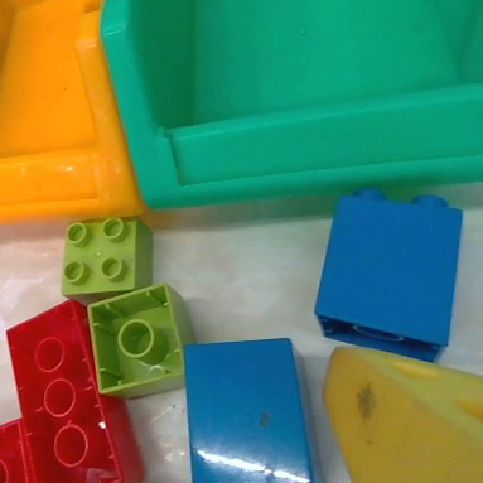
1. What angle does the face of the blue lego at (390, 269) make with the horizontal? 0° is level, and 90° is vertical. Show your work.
Normal (right, down, forward): [-0.19, -0.34, -0.92]
Up: [-0.19, -0.34, -0.92]
Result: 0 degrees
